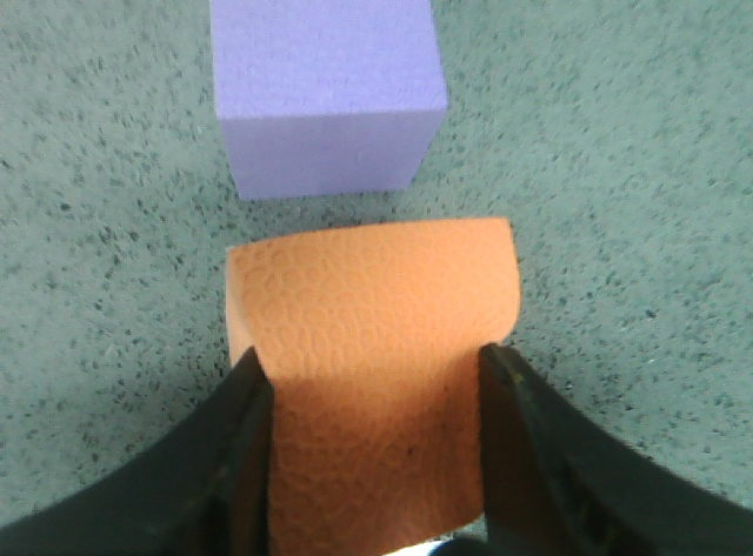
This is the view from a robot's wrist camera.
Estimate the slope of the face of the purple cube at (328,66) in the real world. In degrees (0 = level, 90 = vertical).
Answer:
0 degrees.
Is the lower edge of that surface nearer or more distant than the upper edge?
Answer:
Nearer.
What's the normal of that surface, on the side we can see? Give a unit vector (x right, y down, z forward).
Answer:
(0.13, -0.24, -0.96)
